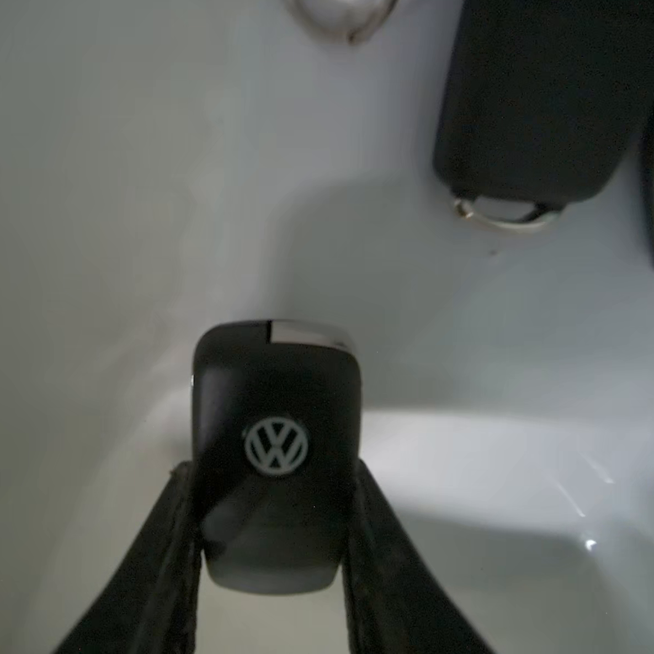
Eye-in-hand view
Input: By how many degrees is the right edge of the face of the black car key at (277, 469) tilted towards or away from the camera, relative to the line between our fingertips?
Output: 0 degrees
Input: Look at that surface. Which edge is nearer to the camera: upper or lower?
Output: upper
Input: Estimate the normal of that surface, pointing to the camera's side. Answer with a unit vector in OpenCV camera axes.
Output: (0.16, 0.18, -0.97)
